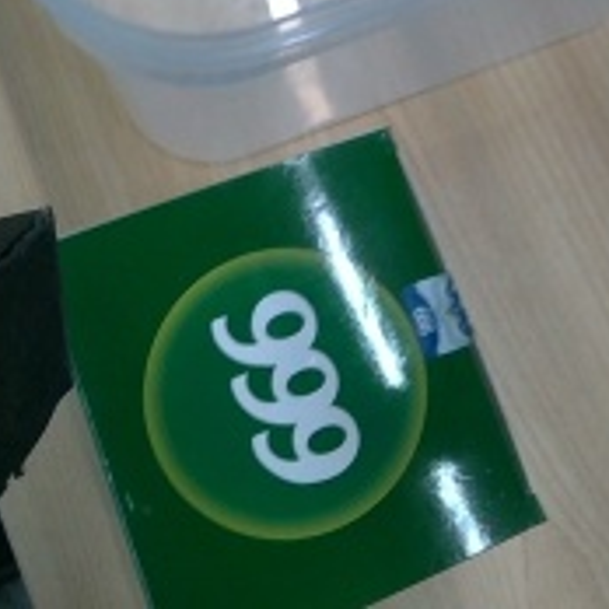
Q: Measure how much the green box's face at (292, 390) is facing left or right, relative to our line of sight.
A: Right by 1°.
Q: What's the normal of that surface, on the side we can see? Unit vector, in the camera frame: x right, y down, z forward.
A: x=0.04, y=-0.07, z=-1.00
